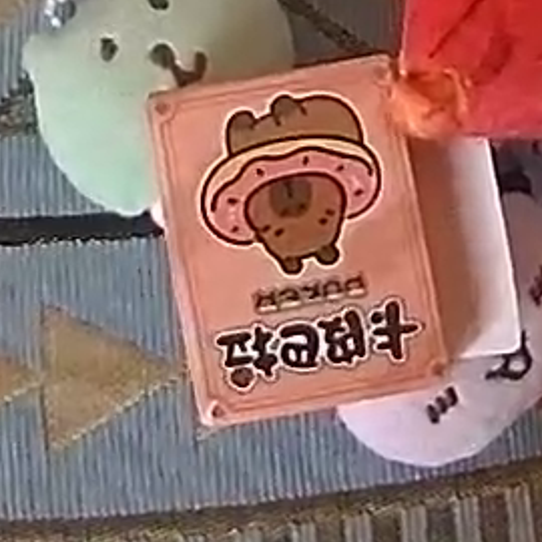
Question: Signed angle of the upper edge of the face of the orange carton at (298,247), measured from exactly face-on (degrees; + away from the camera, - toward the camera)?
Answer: -4

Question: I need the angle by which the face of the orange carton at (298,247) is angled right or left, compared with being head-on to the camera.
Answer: 3 deg right

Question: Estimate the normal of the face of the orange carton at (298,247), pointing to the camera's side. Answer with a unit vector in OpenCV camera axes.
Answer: x=0.03, y=0.08, z=-1.00

